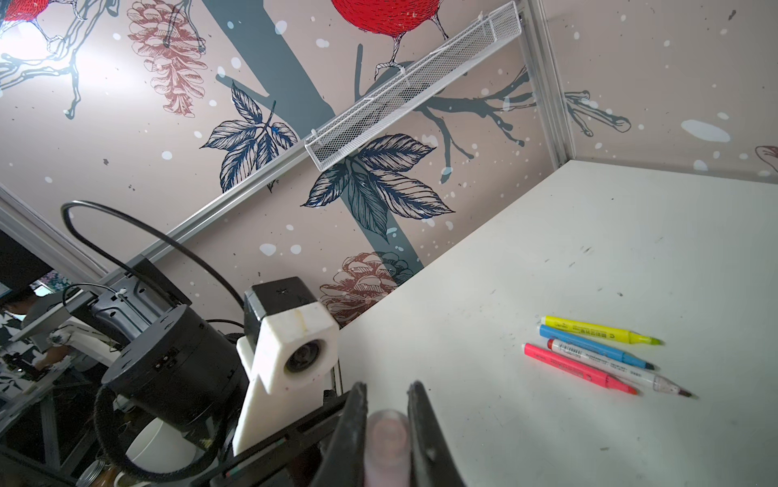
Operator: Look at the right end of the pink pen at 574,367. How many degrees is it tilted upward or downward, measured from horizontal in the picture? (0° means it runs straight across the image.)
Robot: 22° down
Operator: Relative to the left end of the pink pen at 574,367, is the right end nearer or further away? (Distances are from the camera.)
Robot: Nearer
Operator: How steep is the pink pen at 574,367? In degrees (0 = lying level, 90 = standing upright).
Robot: 1°
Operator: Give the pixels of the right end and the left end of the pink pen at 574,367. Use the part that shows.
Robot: 637,393 and 523,347
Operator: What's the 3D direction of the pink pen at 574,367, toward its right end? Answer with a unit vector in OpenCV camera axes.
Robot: (0.60, 0.09, -0.79)
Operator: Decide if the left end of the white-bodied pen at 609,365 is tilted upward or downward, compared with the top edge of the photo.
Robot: Up
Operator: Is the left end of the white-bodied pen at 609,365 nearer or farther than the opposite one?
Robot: Farther
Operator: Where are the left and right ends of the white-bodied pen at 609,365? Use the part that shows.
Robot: 547,343 and 691,395
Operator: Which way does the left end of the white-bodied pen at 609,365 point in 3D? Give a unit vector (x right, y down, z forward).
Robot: (-0.62, -0.10, 0.78)
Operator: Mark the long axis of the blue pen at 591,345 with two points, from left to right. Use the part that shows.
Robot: 539,327 and 655,368
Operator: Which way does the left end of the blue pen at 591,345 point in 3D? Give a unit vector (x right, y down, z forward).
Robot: (-0.59, -0.11, 0.80)
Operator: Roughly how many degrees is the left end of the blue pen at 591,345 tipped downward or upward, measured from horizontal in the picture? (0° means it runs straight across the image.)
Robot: 19° up
